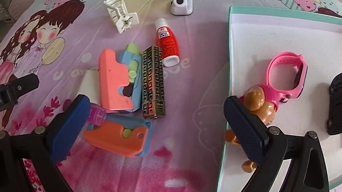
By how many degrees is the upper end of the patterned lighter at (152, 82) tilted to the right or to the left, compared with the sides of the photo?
2° to the left.
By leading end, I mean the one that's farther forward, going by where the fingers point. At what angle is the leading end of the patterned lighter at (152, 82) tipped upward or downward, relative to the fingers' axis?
44° upward.
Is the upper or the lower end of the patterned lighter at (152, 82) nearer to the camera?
The lower end.
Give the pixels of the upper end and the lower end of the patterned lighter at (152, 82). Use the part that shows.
(151, 45) and (154, 118)
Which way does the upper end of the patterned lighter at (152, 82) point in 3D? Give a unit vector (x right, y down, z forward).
(-0.08, -0.97, 0.24)
